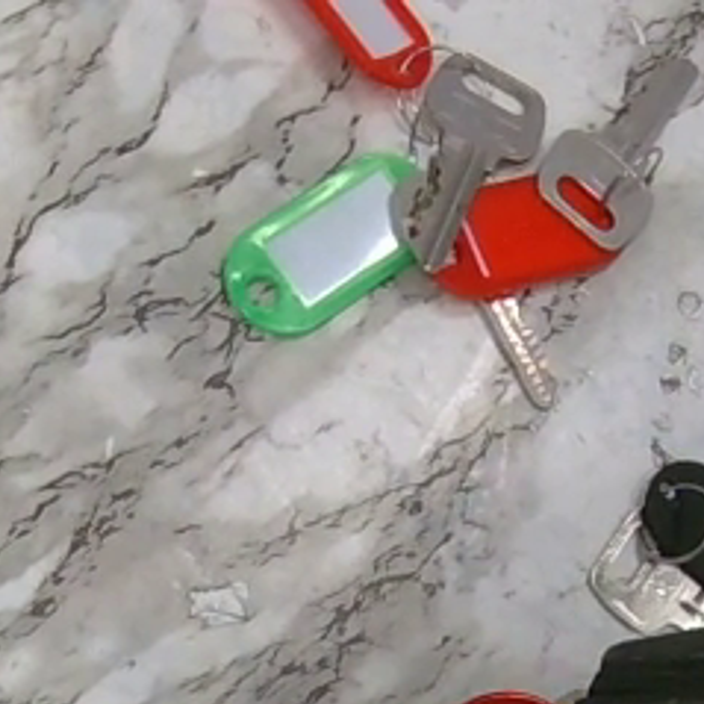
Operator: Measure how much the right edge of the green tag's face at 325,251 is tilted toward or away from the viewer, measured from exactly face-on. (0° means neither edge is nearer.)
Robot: 10 degrees away
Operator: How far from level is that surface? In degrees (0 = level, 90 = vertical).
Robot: 1 degree
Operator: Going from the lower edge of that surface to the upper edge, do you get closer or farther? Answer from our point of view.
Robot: farther
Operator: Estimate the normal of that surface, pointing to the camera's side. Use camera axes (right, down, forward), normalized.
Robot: (0.17, -0.32, -0.93)
